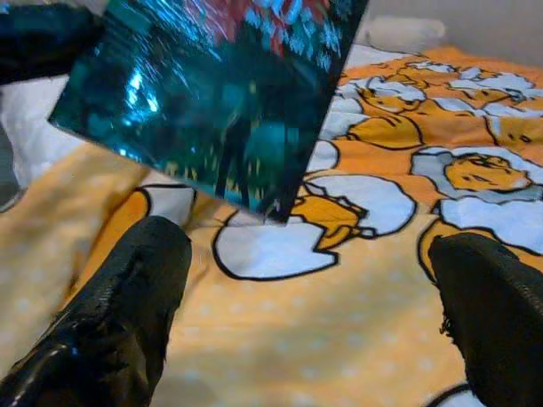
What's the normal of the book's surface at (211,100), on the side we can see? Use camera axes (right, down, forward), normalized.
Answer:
(0.27, -0.07, -0.96)
